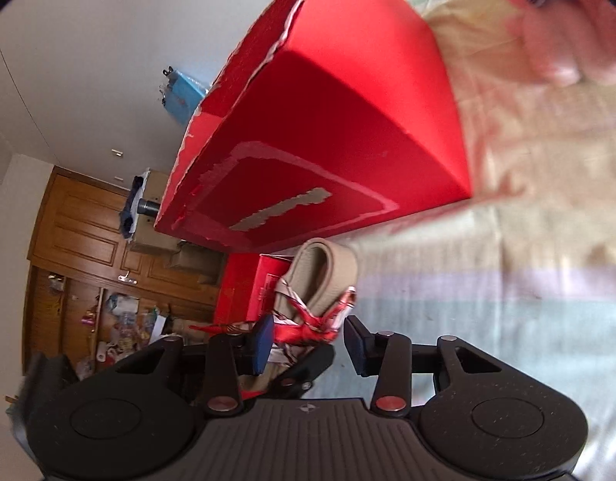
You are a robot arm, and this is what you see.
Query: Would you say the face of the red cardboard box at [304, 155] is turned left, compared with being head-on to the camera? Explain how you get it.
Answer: Normal (right, down, forward): (-0.12, 0.94, -0.32)
Result: Yes
